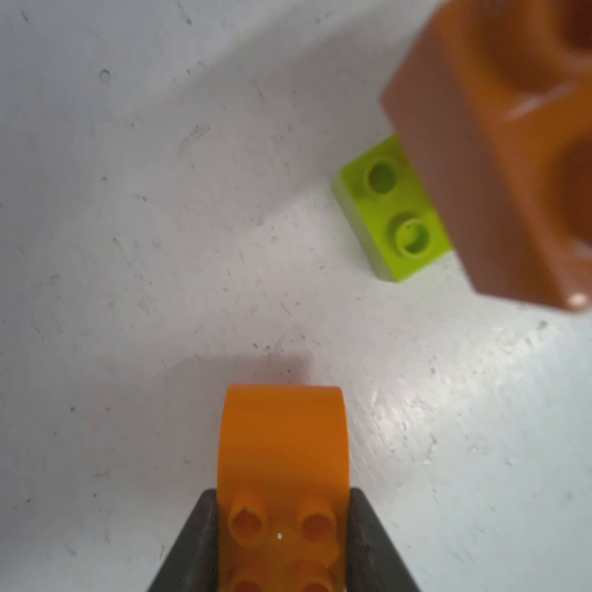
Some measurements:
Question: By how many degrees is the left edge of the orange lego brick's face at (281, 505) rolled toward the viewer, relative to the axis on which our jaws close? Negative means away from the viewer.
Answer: -4

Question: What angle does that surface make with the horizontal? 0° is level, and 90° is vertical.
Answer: 7°

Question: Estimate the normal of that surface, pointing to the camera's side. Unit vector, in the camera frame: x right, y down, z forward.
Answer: x=0.02, y=-0.01, z=-1.00

